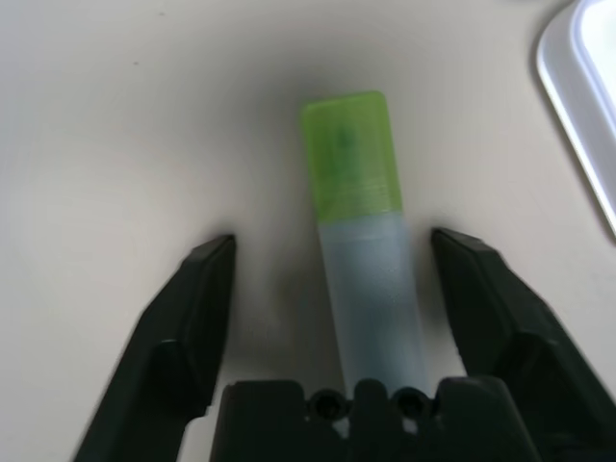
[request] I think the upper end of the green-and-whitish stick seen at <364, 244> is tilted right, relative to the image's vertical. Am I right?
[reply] No.
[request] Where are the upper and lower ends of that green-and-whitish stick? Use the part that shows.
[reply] <338, 97> and <391, 396>
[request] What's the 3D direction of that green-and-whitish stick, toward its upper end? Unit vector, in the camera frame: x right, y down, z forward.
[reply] x=-0.18, y=-0.98, z=-0.05
